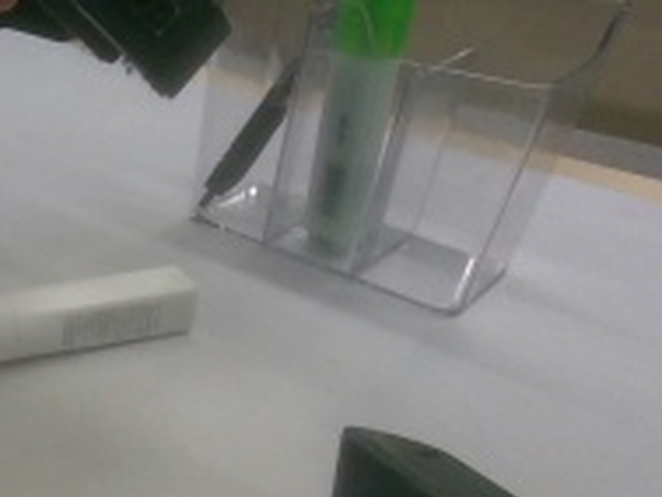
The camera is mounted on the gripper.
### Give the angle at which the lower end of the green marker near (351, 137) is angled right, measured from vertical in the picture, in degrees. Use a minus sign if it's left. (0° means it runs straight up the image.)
-13

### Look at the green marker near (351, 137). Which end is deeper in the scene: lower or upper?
Lower.

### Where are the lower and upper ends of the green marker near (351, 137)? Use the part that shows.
(323, 257) and (383, 1)

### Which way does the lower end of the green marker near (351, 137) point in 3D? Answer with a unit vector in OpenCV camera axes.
[-0.17, 0.88, 0.44]

